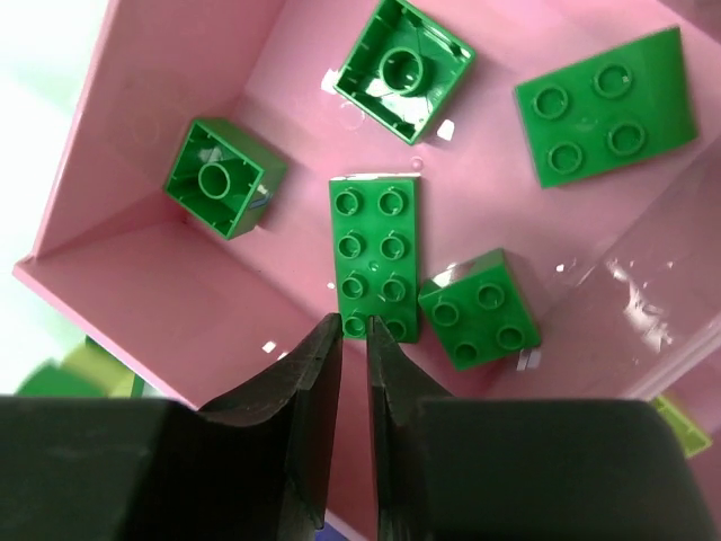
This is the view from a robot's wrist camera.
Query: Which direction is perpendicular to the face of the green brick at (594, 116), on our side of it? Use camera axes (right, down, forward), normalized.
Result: (-0.29, 0.29, -0.91)
